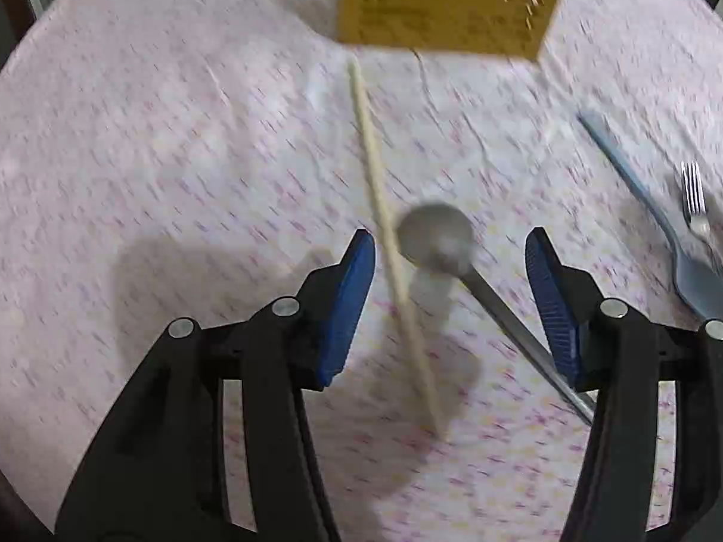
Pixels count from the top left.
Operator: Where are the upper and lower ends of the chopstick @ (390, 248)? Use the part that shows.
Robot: (354, 57) and (441, 432)
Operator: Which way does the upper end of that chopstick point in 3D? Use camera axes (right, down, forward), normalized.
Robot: (-0.17, -0.94, 0.31)
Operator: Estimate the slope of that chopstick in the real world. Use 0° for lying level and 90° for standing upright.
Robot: 0°
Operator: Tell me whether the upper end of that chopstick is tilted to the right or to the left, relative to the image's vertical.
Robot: left
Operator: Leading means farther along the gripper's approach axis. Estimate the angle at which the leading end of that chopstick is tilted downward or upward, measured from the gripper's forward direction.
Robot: up by 40°
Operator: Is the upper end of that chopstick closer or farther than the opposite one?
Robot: farther
